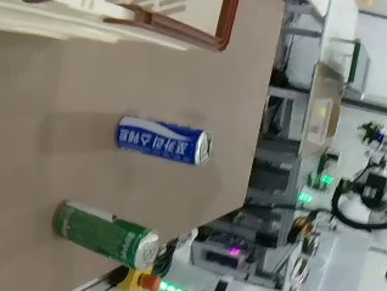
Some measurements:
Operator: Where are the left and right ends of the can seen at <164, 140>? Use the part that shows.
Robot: <116, 130> and <211, 151>
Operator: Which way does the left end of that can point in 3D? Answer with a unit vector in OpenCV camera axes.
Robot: x=-0.89, y=-0.21, z=0.41
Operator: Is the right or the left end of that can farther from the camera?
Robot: Left
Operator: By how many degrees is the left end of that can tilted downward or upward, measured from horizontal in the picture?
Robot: 13 degrees up
